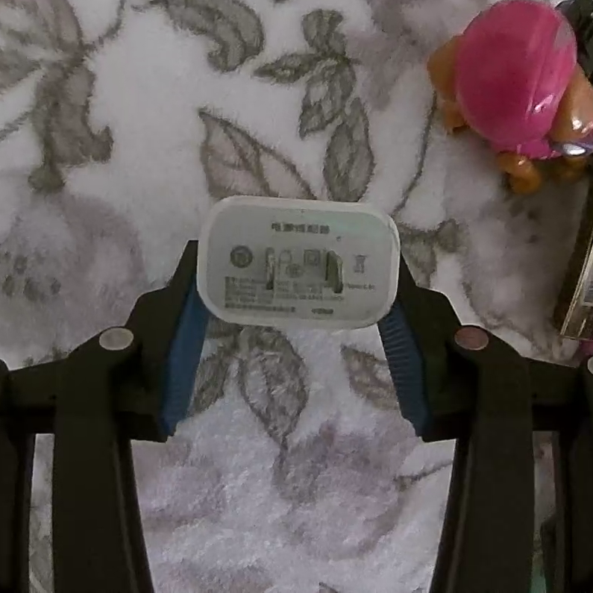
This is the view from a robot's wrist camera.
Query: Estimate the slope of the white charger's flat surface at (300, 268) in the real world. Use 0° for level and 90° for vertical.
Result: 9 degrees
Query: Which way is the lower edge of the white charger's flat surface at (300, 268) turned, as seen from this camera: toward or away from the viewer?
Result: away
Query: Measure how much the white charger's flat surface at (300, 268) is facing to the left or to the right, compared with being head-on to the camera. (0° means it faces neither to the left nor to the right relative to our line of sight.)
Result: 2 degrees right
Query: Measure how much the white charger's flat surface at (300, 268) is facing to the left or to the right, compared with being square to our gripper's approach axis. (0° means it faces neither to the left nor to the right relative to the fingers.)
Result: 0 degrees
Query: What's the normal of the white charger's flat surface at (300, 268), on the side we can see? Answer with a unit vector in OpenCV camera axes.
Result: (0.03, 0.21, -0.98)
